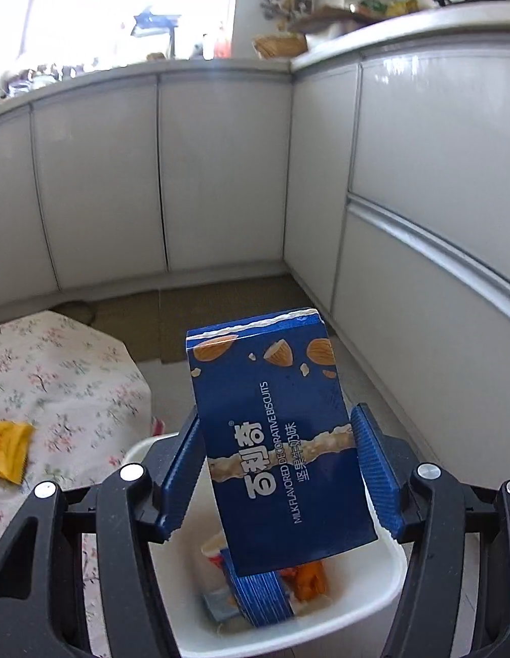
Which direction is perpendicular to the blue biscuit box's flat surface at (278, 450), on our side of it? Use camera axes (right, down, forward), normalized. (-0.03, -0.33, -0.94)
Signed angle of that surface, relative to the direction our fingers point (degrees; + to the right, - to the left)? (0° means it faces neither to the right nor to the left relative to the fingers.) 3
